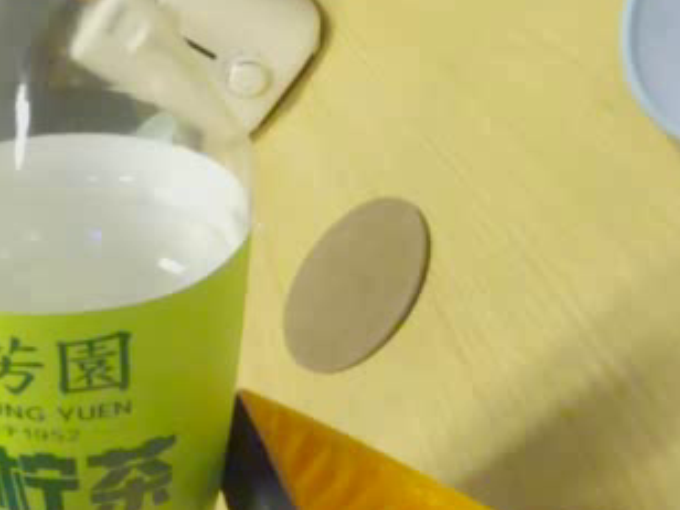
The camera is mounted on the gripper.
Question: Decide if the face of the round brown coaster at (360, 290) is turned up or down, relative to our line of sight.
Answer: Up.

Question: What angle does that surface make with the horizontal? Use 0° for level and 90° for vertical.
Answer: 1 deg.

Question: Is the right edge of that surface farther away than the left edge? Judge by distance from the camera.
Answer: No.

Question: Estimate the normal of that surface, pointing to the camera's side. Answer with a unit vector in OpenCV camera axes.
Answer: x=-0.75, y=-0.44, z=-0.50

